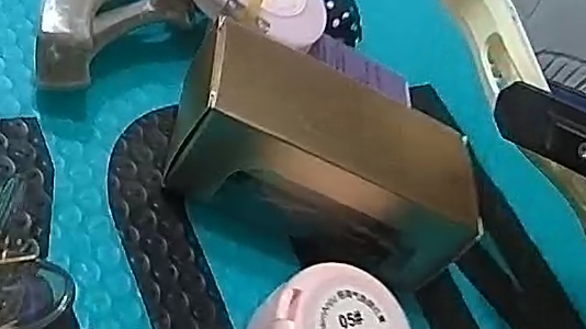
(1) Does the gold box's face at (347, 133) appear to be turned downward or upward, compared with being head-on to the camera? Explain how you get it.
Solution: Normal (right, down, forward): x=0.50, y=-0.59, z=-0.64
Result: Up.
